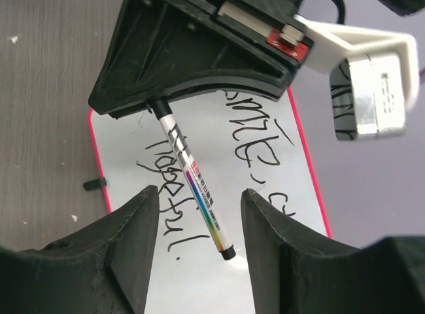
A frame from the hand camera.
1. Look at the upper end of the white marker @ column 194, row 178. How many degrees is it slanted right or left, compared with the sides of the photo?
left by 24°
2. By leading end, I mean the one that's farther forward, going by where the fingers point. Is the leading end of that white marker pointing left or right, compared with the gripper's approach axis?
left
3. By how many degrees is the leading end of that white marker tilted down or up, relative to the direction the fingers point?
up by 38°
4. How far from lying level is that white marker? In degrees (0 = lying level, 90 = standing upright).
5°
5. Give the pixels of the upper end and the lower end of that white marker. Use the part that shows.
column 158, row 99 and column 230, row 258
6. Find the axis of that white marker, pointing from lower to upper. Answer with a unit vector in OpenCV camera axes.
x=-0.41, y=-0.91, z=0.02
